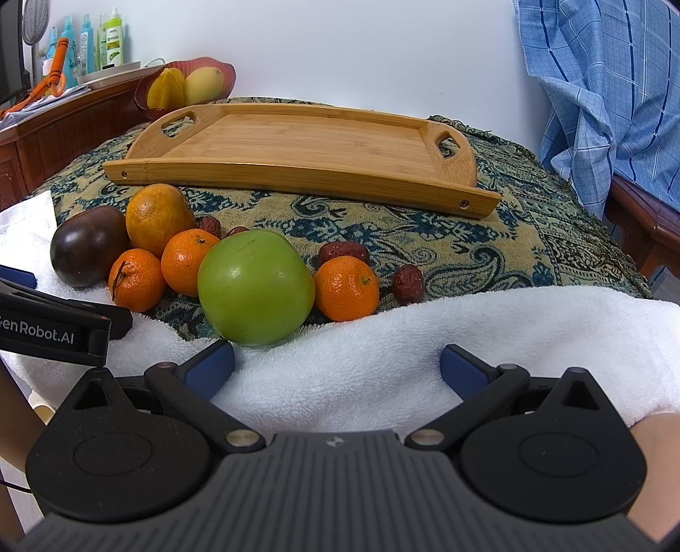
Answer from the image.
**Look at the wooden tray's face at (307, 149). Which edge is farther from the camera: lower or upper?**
upper

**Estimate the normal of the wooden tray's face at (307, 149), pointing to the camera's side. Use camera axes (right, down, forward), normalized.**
[0.08, -0.75, -0.65]

